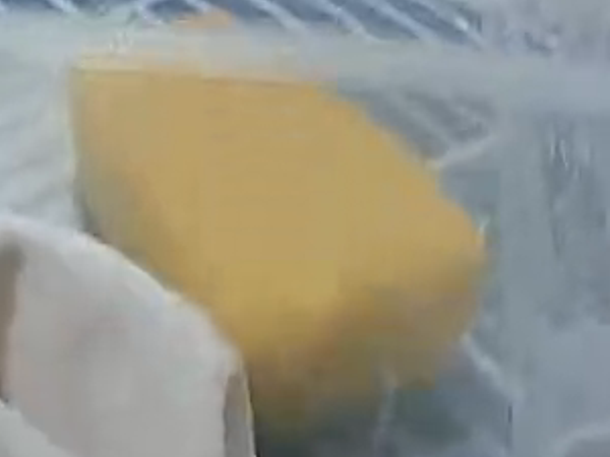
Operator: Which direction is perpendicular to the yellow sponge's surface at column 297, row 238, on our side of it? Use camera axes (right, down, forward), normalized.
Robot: (-0.09, 0.70, -0.70)
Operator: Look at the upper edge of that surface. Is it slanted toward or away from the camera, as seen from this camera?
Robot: toward the camera
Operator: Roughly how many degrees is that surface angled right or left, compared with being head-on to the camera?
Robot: left by 8°
